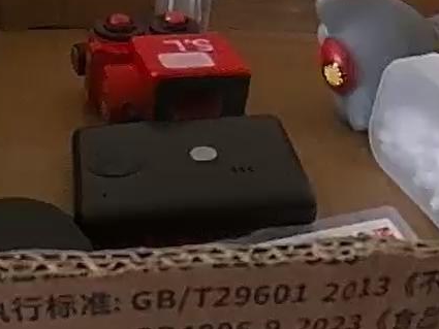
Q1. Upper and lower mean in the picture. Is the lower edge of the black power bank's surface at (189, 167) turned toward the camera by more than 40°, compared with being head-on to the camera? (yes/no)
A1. yes

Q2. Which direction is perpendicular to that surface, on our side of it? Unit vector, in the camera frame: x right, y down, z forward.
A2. [0.04, -0.83, -0.56]

